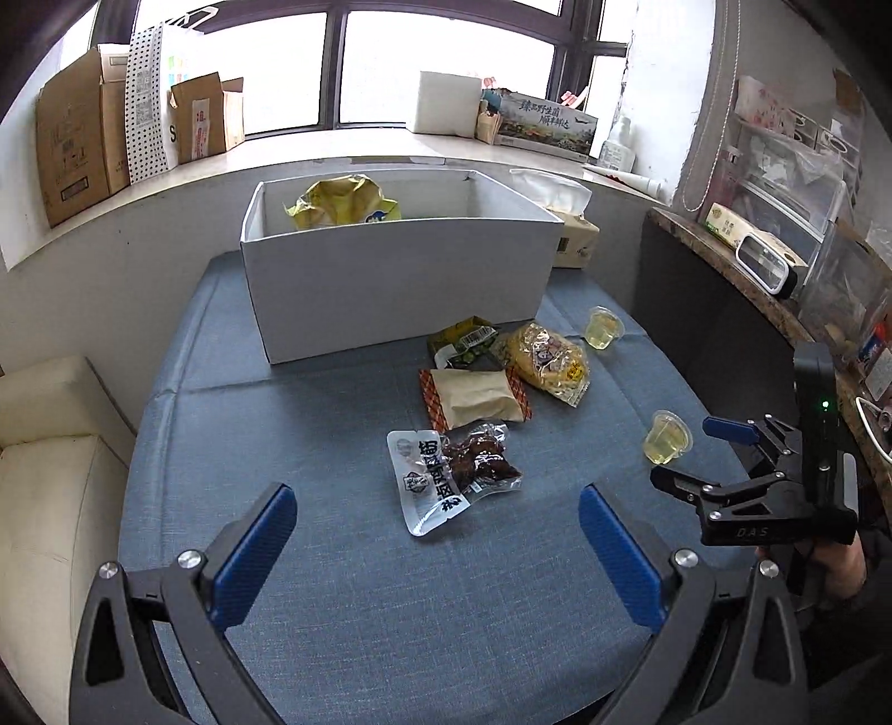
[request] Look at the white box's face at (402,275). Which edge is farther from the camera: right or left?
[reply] Right.
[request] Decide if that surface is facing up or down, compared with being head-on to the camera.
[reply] Down.
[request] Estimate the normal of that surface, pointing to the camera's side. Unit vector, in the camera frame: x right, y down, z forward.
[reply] (0.39, 0.67, -0.64)
